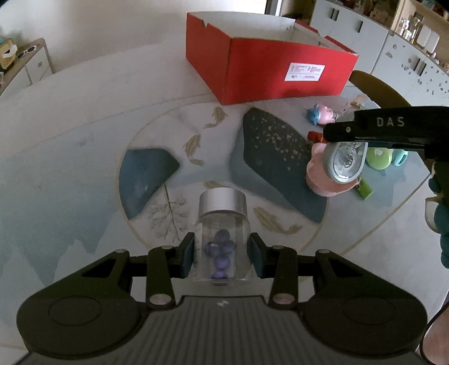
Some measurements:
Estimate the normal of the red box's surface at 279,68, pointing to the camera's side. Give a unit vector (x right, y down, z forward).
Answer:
x=0.38, y=0.82, z=-0.42
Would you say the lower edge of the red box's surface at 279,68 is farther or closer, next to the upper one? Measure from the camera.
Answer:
Farther
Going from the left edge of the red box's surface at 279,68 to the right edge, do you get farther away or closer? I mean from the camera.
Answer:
Farther away
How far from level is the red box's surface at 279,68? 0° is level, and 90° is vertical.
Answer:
86 degrees
